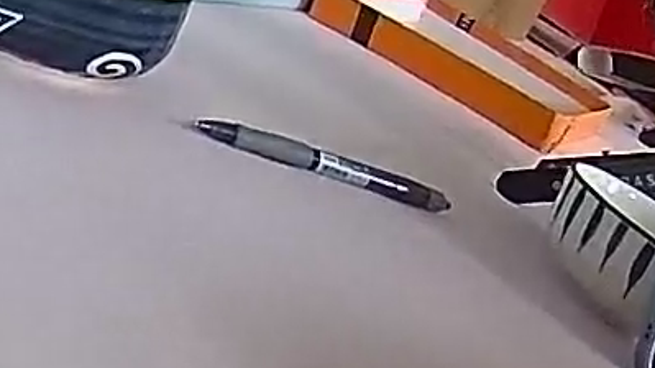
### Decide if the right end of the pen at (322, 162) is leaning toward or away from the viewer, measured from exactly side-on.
Away.

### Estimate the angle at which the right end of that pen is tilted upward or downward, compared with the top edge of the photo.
18 deg down.

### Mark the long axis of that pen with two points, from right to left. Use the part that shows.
(448, 206) and (194, 123)

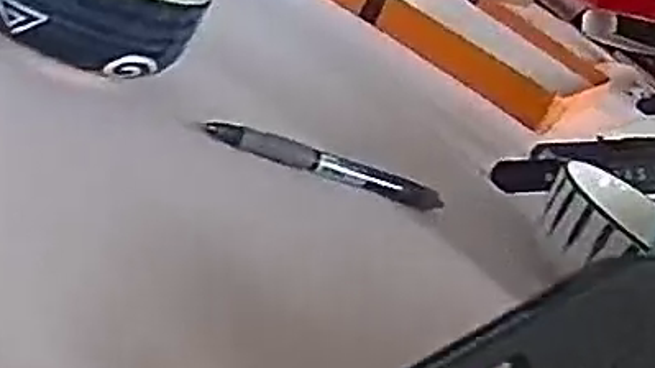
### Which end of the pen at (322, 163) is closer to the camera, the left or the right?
Left.

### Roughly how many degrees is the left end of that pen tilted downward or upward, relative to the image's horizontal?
18 deg up.

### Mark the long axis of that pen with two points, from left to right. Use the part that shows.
(201, 125) and (442, 203)

